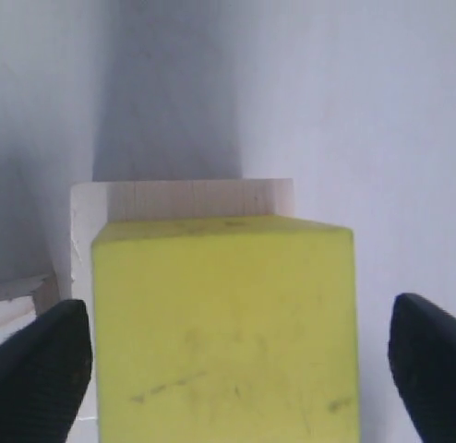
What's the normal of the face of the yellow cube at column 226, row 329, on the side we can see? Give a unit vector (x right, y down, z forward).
x=0.17, y=0.05, z=-0.98
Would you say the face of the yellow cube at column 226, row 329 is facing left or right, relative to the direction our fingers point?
Right.
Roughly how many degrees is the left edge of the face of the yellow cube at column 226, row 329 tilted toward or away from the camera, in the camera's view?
Toward by 10 degrees.
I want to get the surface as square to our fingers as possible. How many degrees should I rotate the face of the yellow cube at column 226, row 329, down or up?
Turn it down by 20 degrees.
